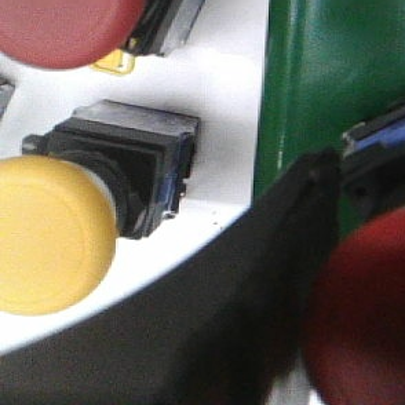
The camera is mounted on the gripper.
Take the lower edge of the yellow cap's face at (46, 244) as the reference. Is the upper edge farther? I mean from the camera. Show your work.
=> Normal (right, down, forward): [-0.24, 0.33, -0.92]
Result: no
